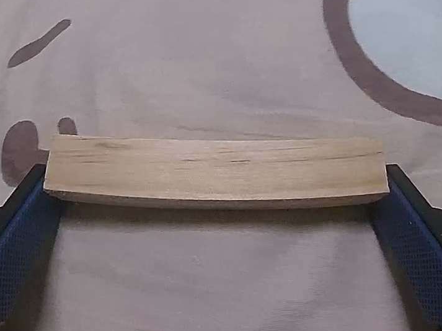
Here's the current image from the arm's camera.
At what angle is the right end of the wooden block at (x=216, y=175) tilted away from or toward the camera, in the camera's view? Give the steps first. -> Ends: right (x=387, y=169); left (x=45, y=166)
Axis, left to right (right, down, forward): [1.00, 0.01, -0.02]
Result: 2° toward.
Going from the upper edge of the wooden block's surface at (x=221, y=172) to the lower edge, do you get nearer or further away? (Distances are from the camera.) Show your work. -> Normal (right, down, forward): [-0.02, -0.37, -0.93]
Result: Nearer.
